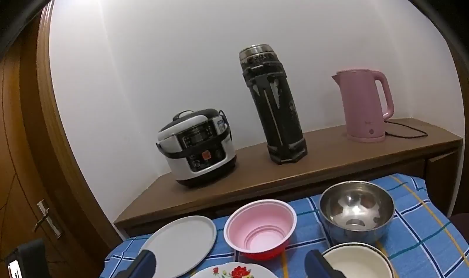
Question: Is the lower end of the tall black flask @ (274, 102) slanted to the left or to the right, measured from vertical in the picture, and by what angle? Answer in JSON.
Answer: {"direction": "right", "degrees": 19}

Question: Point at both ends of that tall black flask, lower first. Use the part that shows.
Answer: (291, 162) and (250, 45)

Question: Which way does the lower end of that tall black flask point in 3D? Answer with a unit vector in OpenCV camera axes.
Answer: x=0.34, y=0.93, z=0.13

